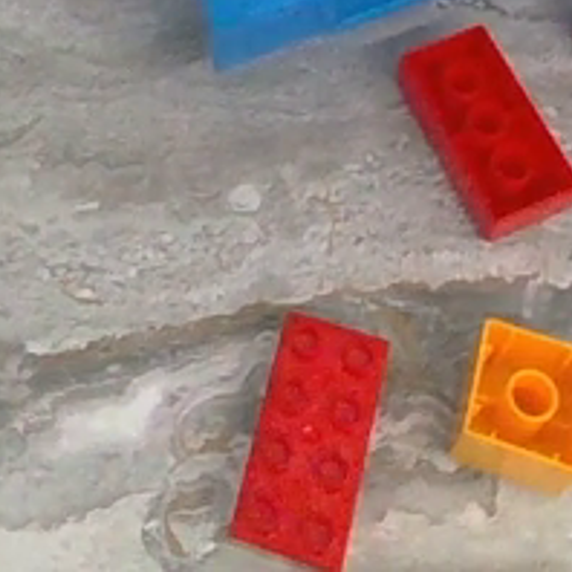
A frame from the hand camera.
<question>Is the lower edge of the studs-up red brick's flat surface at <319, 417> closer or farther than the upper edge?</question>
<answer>Closer</answer>
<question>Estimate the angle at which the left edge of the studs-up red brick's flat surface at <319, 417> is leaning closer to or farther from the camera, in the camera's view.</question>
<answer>Closer to the camera by 6°</answer>
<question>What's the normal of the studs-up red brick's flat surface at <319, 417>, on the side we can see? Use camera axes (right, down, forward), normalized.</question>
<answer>[0.07, -0.26, -0.96]</answer>
